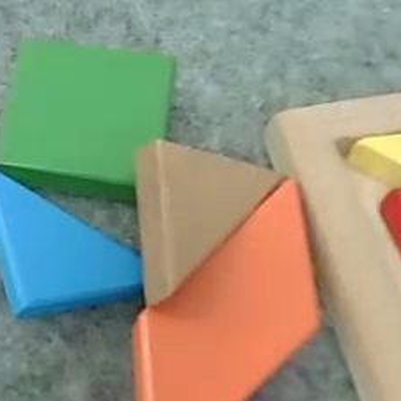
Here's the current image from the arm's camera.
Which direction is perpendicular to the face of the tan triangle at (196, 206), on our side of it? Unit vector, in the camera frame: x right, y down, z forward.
[0.48, -0.44, -0.76]
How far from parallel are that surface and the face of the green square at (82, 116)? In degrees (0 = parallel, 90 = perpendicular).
11°
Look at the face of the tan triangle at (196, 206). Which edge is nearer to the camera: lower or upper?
lower
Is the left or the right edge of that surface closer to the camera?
left
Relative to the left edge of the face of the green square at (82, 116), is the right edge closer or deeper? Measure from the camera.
deeper
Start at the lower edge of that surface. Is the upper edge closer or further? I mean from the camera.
further
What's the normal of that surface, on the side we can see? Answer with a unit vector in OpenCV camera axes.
[0.31, -0.42, -0.85]
